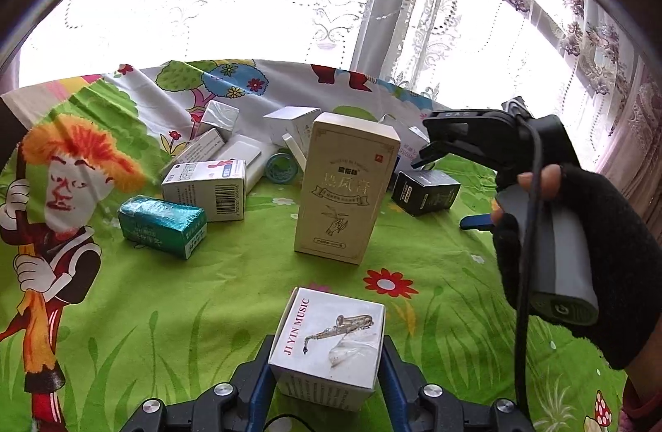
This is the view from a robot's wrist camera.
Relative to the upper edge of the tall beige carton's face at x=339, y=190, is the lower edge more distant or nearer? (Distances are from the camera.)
More distant.

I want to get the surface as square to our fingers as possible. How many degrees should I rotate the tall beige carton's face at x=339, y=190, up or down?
Turn it up by 27 degrees.

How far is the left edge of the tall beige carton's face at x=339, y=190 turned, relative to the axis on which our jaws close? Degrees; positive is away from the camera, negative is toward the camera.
7

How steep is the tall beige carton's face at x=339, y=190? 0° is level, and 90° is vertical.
87 degrees.

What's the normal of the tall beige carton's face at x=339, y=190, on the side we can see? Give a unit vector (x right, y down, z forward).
(-0.11, 0.48, -0.87)

